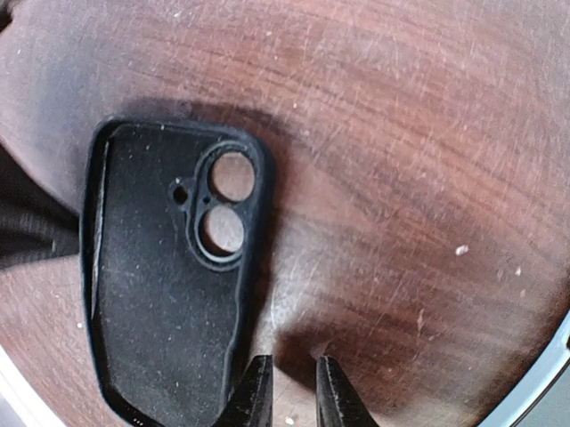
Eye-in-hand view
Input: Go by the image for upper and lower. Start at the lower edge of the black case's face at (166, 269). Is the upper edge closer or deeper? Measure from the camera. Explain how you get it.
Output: Normal (right, down, forward): [-0.28, 0.10, -0.96]
Result: Closer.
